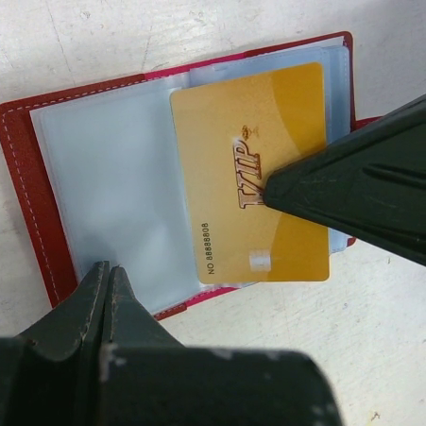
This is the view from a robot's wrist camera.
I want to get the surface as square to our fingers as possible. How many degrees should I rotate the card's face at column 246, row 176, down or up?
turn it 30° down
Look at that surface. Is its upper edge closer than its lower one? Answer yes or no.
yes
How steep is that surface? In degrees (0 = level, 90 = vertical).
37°
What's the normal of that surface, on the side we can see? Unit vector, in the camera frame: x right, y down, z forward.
[-0.07, 0.29, -0.95]
